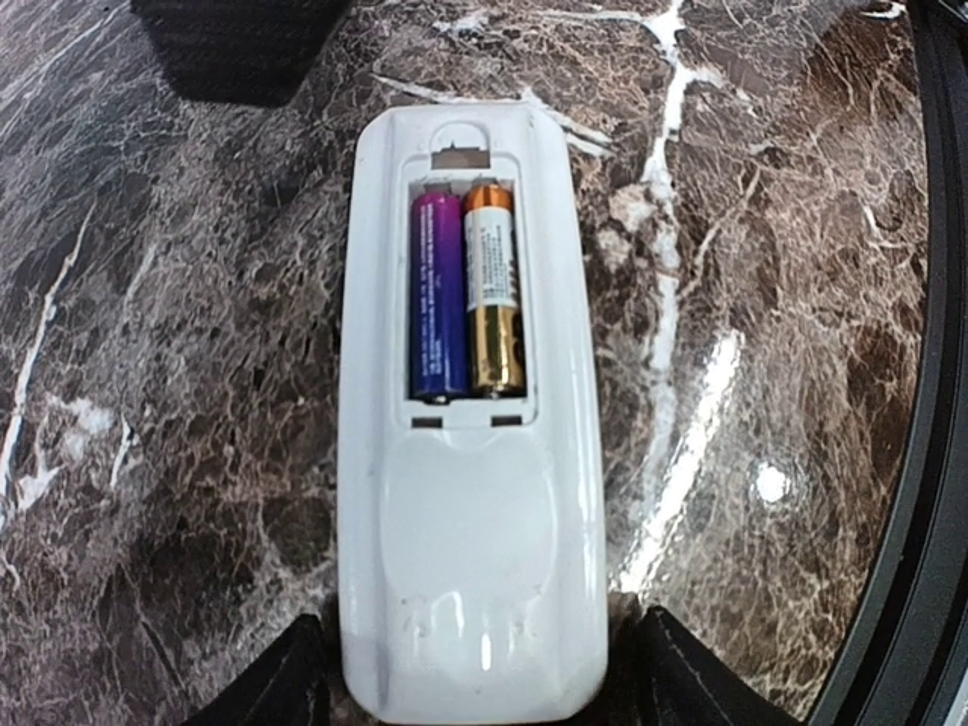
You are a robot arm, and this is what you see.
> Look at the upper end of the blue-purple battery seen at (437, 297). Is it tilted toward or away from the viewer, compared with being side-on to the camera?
Away
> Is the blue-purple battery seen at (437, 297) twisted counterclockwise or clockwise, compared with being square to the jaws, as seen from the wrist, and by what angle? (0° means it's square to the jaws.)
CCW by 1°
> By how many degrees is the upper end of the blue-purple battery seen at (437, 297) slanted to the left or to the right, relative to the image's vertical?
0°
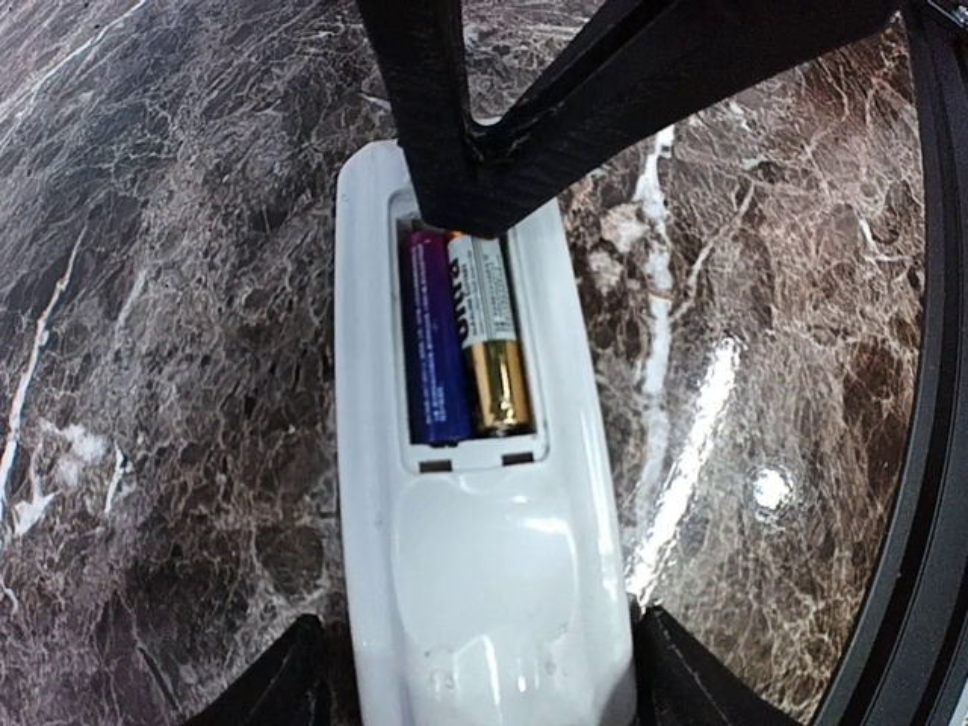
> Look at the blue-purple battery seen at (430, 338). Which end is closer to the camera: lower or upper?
Lower
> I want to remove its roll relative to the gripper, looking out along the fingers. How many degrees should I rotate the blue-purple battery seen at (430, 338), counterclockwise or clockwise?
Turn it CW by 8°
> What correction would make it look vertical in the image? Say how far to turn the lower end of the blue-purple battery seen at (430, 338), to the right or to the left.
Turn it left by 6°
